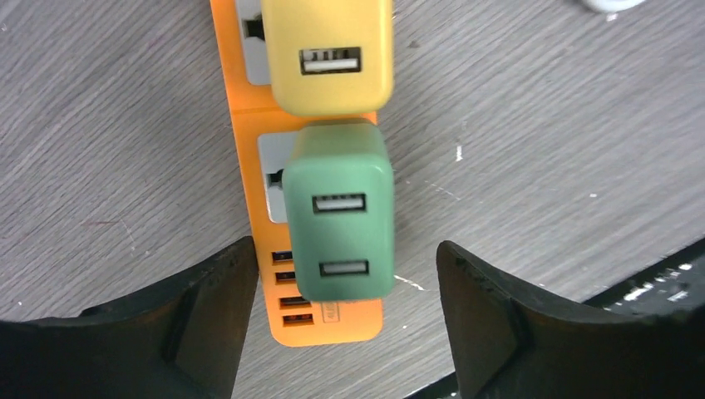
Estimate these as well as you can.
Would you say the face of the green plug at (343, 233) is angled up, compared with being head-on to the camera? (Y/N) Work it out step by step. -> Normal (right, down, forward): [0.01, 0.39, -0.92]
Result: N
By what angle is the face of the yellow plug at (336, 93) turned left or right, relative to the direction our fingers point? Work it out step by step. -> Normal (right, down, forward): [0.04, 0.40, -0.91]
Fingers: [0.00, -0.76, 0.65]
Result: 3 degrees right
